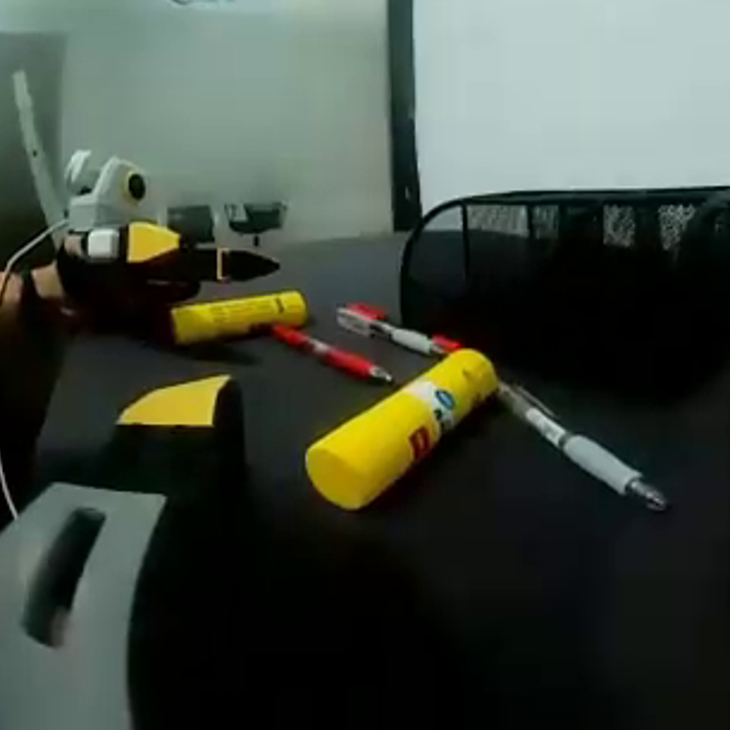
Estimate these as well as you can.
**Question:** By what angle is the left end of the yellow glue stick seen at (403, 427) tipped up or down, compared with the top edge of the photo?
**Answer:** Down by 38°.

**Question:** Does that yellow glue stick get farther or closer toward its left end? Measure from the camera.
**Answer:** Closer.

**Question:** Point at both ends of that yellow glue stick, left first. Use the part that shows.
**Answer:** (318, 490) and (486, 359)

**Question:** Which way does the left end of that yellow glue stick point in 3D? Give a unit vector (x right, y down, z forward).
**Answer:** [-0.63, 0.37, -0.69]

